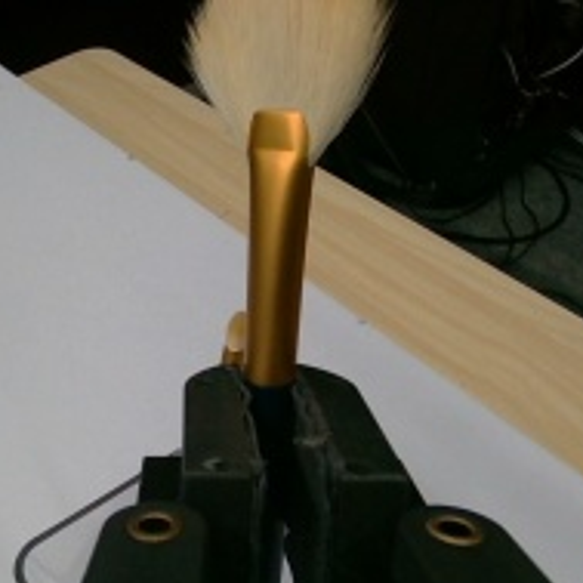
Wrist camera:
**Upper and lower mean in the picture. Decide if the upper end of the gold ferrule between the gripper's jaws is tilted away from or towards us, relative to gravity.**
away

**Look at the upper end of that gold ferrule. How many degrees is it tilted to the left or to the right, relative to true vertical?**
3 deg right

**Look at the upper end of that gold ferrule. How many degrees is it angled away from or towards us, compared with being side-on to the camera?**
15 deg towards

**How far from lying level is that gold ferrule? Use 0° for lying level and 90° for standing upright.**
63 deg

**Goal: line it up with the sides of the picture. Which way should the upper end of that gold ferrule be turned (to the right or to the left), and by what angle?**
turn it 3 deg left

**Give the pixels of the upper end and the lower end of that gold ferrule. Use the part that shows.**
(284, 112) and (272, 387)

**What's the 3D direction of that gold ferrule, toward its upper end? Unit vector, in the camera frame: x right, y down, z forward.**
x=0.05, y=-0.95, z=-0.30

